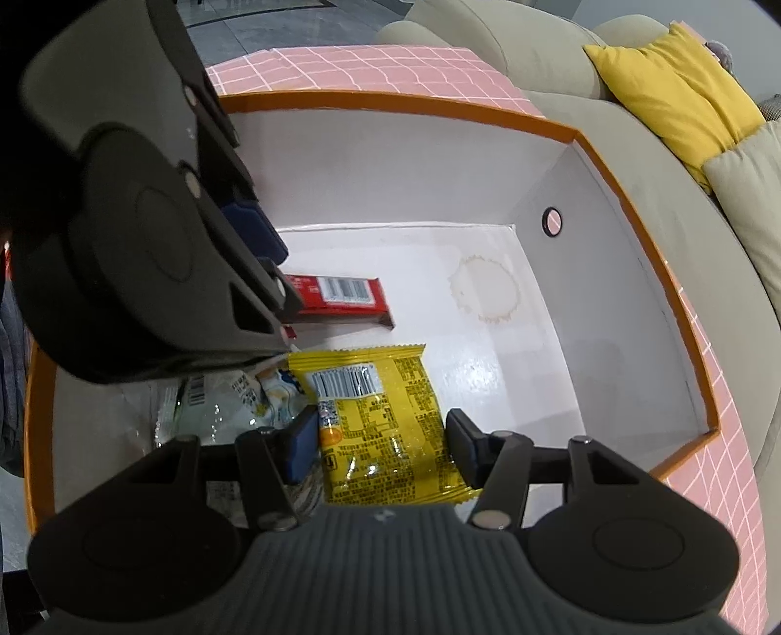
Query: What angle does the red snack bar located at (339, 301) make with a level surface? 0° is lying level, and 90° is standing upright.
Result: 25 degrees.
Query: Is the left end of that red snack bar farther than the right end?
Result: Nope.
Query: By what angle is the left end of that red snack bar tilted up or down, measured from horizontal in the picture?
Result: Down by 1 degree.
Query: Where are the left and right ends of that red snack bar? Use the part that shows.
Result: (284, 303) and (394, 300)
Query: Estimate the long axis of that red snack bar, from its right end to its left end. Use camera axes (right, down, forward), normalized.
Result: [-0.74, 0.04, -0.67]
